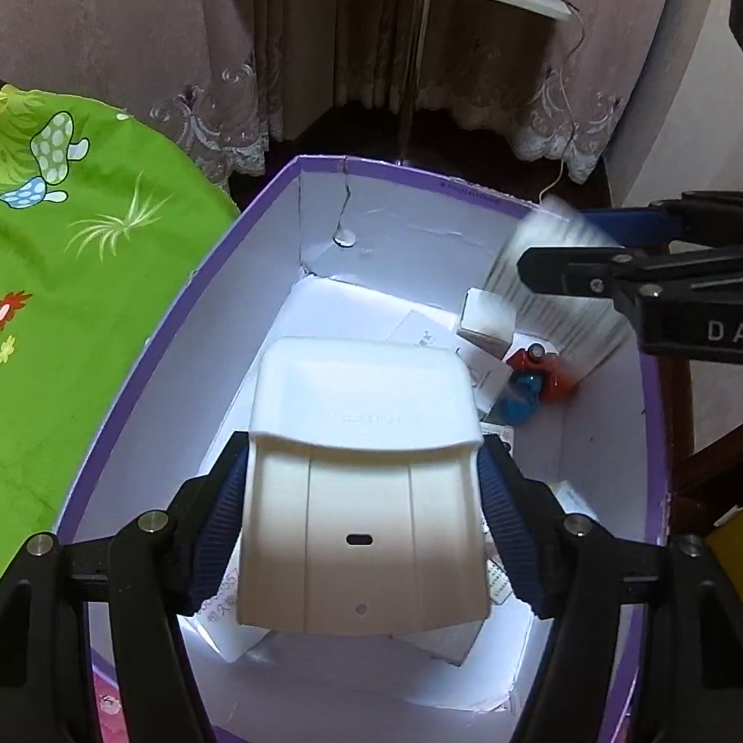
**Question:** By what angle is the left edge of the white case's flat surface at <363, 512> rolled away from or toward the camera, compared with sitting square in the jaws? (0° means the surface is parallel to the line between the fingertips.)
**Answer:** 5° toward the camera

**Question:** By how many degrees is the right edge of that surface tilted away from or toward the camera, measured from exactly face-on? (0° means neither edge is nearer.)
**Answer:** 6° away from the camera

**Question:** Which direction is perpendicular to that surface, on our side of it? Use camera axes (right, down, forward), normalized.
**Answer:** (0.12, -0.36, -0.92)

